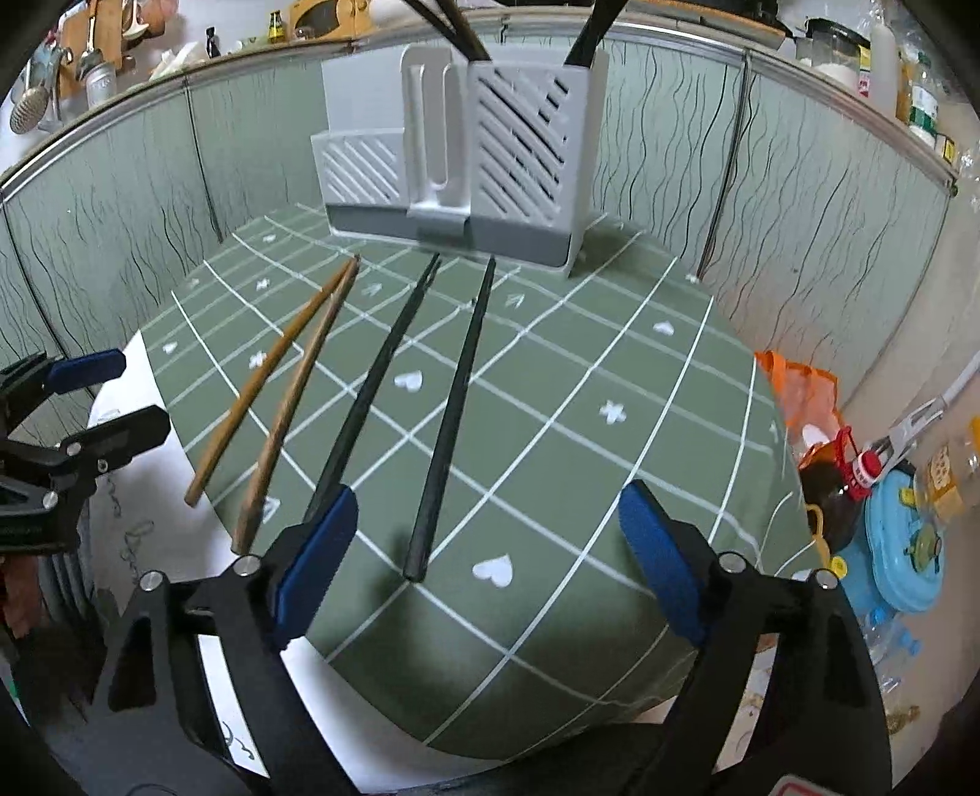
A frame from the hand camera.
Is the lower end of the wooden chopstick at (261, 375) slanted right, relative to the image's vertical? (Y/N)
N
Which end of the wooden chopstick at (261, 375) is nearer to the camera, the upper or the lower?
the lower end
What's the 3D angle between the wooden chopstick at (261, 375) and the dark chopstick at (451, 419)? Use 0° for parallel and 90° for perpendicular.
2 degrees
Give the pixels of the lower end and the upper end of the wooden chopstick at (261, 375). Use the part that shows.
(186, 503) and (355, 257)
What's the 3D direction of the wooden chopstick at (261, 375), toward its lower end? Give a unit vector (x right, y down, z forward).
[-0.17, 0.74, -0.65]
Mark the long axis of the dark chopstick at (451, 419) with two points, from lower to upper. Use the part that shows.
(412, 582) and (494, 257)
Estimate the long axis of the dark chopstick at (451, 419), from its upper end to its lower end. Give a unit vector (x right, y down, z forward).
[-0.13, 0.75, -0.65]
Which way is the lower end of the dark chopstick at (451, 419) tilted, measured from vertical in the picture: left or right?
left
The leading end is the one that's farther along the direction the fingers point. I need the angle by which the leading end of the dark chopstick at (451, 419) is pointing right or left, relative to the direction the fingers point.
10 degrees right
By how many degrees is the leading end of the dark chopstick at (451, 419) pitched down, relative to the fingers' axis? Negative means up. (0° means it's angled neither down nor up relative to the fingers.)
-33
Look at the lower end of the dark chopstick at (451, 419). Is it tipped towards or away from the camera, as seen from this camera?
towards the camera
